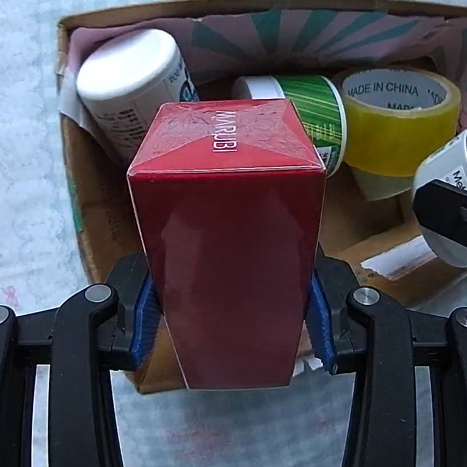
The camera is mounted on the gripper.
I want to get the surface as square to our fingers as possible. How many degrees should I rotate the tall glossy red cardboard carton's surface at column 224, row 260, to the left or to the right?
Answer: Turn it to the right by 1 degree.
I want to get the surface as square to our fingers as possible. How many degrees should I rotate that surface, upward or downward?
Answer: Turn it upward by 7 degrees.
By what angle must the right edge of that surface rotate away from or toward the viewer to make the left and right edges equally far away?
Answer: Turn it away from the viewer by 2 degrees.
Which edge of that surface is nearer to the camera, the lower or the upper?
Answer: The upper edge.
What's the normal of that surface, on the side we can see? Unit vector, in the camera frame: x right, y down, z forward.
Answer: x=0.00, y=0.60, z=-0.80
